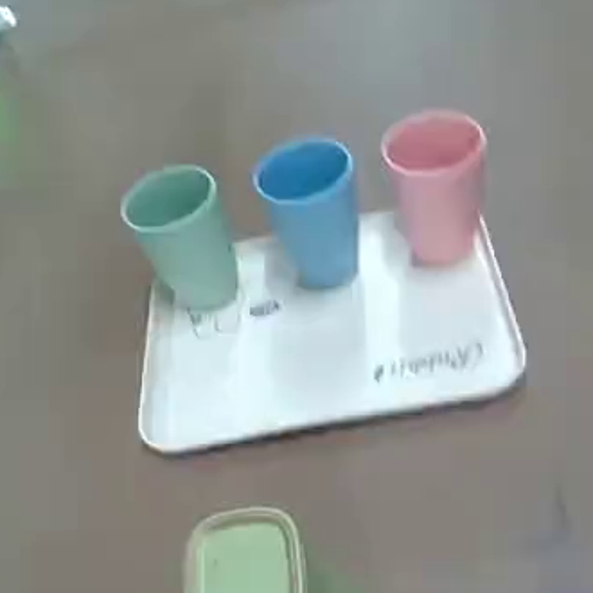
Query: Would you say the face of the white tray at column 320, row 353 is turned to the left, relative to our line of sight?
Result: Yes.
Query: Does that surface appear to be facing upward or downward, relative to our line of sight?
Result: Up.
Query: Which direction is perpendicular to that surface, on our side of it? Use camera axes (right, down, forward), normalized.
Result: (-0.24, -0.69, -0.68)
